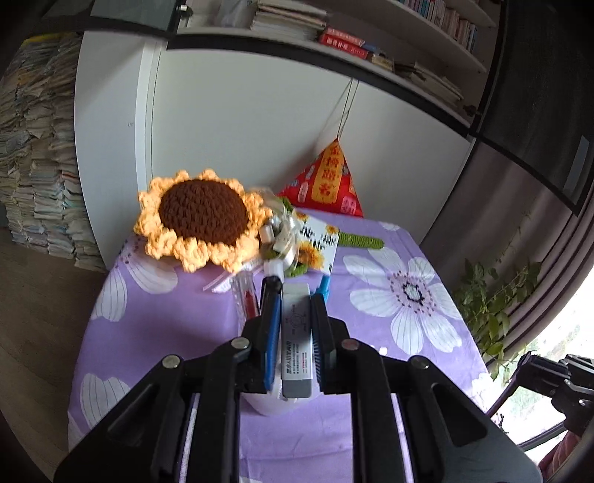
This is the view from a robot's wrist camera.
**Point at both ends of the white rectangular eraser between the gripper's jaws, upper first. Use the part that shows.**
(x=295, y=283) and (x=297, y=398)

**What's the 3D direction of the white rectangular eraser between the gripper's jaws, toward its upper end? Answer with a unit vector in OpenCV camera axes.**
(-0.01, -0.86, 0.50)

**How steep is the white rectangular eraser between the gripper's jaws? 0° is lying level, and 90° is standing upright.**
20 deg

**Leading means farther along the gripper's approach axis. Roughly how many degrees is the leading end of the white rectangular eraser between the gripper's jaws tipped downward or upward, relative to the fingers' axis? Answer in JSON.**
{"direction": "up", "degrees": 45}

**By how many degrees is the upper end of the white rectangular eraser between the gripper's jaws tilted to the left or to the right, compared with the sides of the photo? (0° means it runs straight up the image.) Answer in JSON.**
{"direction": "left", "degrees": 1}

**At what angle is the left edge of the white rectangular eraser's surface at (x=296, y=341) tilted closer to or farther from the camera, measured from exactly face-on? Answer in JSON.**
{"direction": "closer", "degrees": 2}

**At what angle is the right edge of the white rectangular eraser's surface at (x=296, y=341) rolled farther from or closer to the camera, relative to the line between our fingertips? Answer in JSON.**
{"direction": "farther", "degrees": 2}

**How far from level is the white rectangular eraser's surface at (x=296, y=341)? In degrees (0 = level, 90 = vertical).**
24 deg

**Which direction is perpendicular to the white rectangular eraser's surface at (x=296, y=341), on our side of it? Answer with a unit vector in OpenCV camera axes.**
(0.04, -0.51, -0.86)

